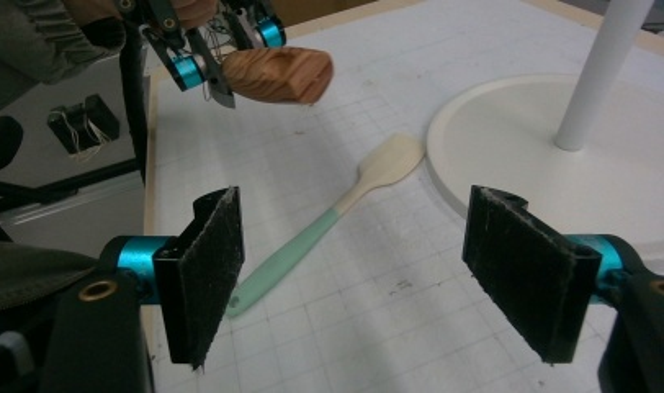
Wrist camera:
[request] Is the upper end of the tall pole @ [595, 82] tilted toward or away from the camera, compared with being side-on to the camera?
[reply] toward the camera
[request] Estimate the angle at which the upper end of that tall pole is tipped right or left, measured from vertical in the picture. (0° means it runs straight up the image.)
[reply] right by 25 degrees
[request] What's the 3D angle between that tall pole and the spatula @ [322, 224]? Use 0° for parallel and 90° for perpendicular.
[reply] 90 degrees
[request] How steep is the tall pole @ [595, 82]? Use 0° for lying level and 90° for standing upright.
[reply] 89 degrees
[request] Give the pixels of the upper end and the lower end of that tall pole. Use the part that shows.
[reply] [635, 0] and [564, 150]
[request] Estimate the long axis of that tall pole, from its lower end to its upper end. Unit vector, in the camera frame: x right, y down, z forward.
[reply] x=-0.11, y=-0.68, z=-0.72
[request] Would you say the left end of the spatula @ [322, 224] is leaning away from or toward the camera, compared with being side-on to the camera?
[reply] toward the camera
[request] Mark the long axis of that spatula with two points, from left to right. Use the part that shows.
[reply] [226, 315] and [415, 135]
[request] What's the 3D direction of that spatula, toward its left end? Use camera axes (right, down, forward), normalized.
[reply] x=-0.65, y=0.60, z=-0.47
